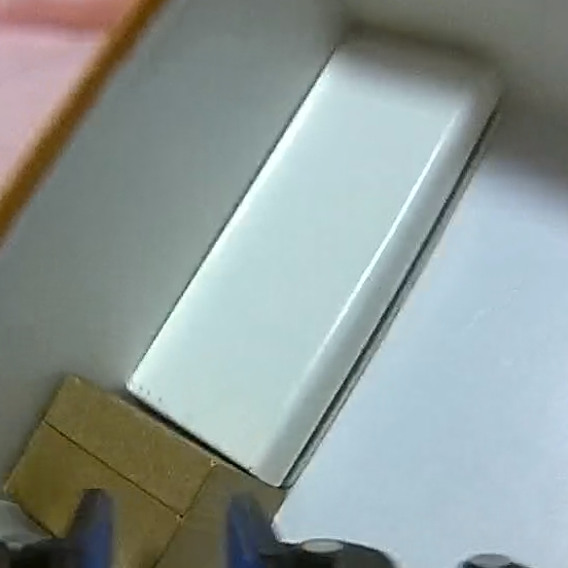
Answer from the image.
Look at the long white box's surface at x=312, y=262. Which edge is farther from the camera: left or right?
left
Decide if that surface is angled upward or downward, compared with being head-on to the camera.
up
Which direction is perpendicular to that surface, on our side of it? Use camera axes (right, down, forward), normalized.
x=-0.36, y=-0.34, z=-0.87
